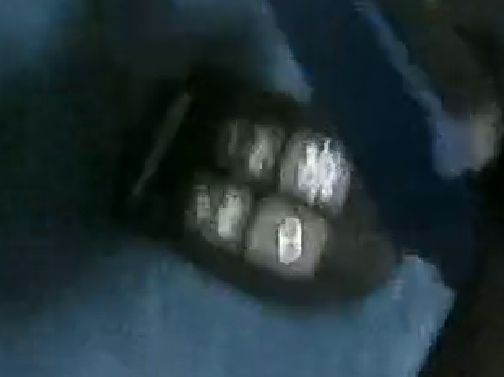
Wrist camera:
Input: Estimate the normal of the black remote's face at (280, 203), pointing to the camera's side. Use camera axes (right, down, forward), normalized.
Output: (0.56, 0.20, -0.81)
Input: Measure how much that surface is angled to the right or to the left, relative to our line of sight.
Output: 36 deg right
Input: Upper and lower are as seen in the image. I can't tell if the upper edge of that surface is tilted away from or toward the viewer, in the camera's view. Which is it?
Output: Toward
